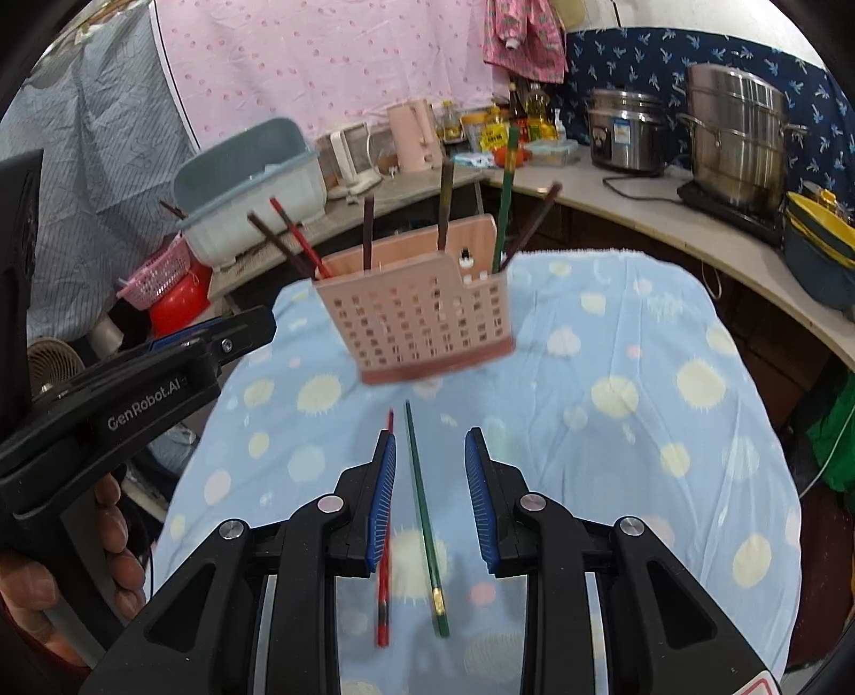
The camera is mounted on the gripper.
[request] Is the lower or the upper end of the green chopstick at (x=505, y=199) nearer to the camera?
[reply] The upper end.
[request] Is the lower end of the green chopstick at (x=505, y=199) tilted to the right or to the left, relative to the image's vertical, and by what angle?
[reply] 7° to the left.
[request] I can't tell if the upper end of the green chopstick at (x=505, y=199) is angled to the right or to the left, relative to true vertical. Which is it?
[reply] To the right.
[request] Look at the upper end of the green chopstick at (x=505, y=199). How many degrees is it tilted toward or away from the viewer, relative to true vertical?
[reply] 0°.
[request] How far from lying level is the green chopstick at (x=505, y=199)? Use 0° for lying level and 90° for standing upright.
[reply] 76°.
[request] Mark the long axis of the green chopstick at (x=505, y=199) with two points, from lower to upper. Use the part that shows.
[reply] (x=495, y=273) and (x=514, y=125)
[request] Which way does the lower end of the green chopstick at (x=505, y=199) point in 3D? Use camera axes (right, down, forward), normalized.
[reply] [-0.01, 0.69, 0.72]
